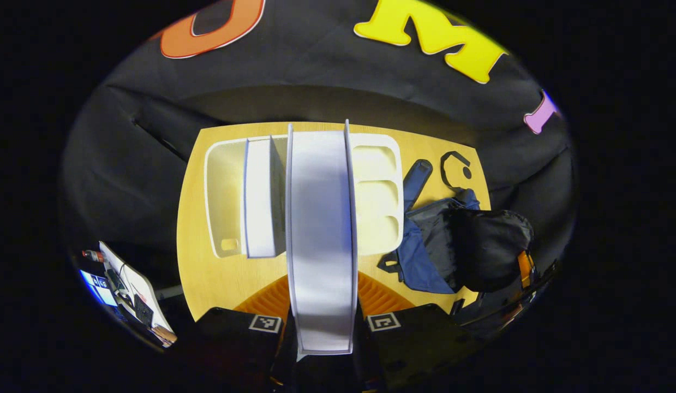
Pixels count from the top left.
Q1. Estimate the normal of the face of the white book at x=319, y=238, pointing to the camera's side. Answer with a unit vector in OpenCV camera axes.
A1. [0.08, -0.22, -0.97]

